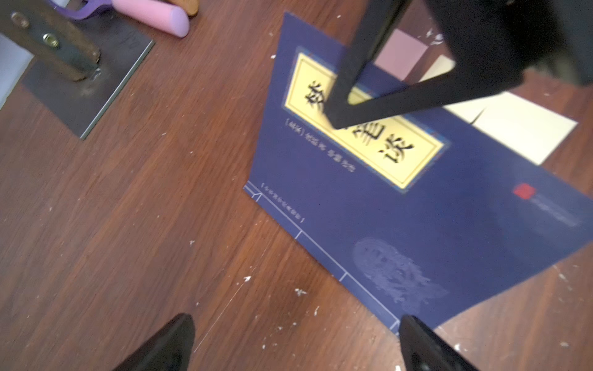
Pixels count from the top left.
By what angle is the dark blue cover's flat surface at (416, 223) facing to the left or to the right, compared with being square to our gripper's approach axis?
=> 34° left.
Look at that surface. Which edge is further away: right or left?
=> Left.
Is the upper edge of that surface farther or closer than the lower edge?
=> Closer.
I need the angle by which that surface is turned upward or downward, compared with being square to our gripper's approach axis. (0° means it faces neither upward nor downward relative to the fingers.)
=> 1° down.
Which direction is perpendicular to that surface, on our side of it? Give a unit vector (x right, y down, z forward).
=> (-0.56, 0.36, -0.75)
